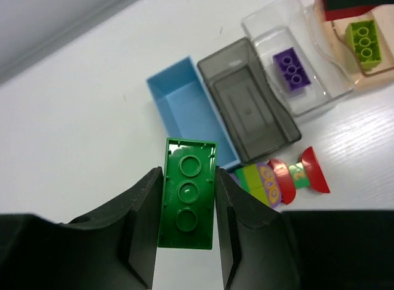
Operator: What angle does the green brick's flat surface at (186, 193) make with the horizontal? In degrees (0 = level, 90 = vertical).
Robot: 23°
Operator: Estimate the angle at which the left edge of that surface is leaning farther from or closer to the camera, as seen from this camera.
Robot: closer by 5°
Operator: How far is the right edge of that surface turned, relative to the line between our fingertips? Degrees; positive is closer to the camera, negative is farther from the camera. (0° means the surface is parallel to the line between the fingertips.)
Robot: -8
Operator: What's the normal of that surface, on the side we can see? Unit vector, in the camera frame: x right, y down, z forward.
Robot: x=0.13, y=-0.24, z=-0.96
